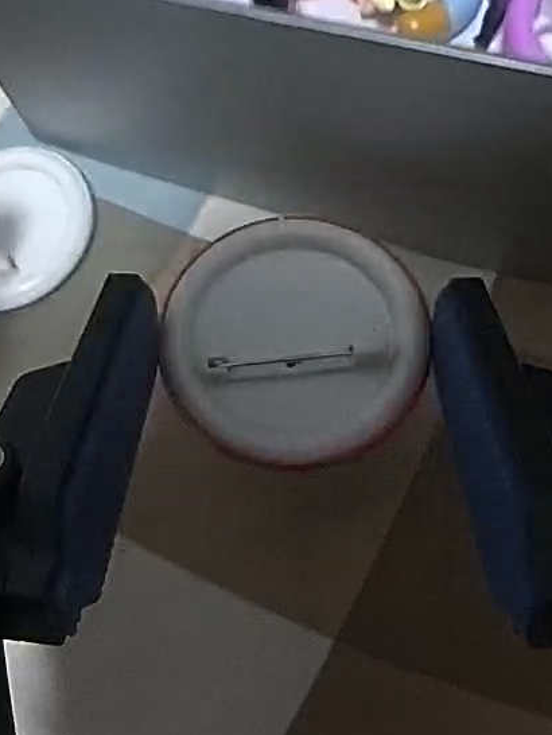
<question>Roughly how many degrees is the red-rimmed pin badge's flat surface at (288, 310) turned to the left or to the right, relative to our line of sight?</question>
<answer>Left by 4 deg.</answer>
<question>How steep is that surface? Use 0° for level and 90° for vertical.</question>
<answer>7 deg.</answer>
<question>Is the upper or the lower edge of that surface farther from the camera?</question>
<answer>Upper.</answer>
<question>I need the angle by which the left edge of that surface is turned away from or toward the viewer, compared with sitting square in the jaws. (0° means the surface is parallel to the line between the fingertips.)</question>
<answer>Away by 3 deg.</answer>
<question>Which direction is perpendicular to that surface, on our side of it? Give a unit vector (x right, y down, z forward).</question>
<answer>(-0.08, -0.30, -0.95)</answer>
